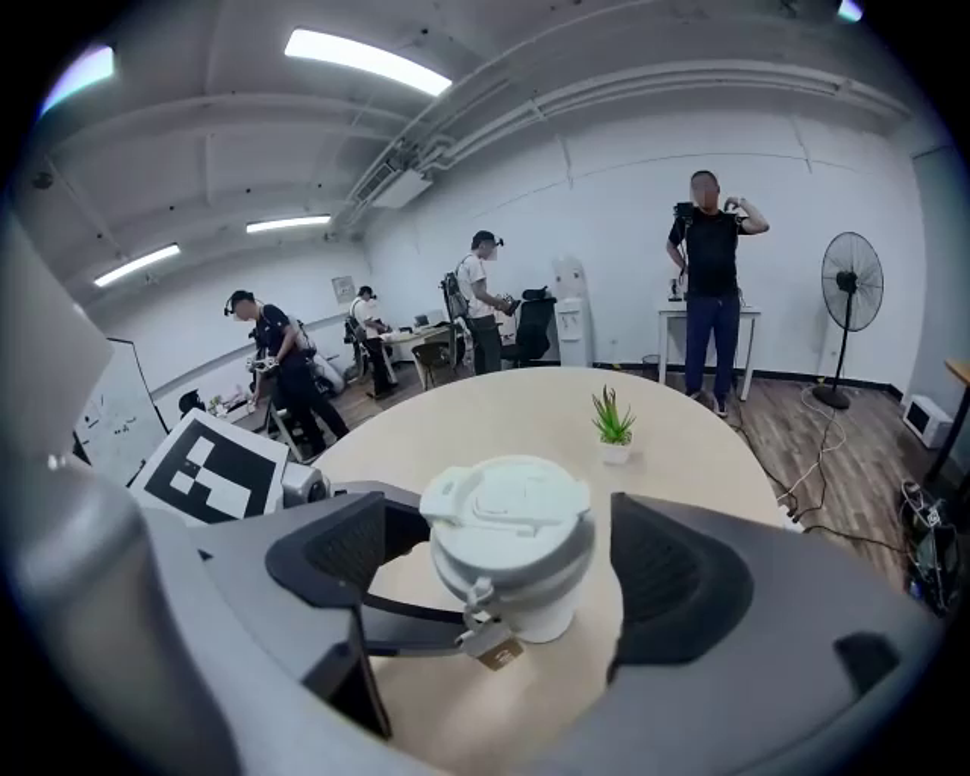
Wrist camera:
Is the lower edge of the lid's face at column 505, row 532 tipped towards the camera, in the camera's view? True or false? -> true
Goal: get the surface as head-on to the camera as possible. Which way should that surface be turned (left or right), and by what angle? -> turn it 10 degrees right
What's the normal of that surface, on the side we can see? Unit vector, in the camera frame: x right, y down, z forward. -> x=-0.20, y=-0.90, z=-0.39
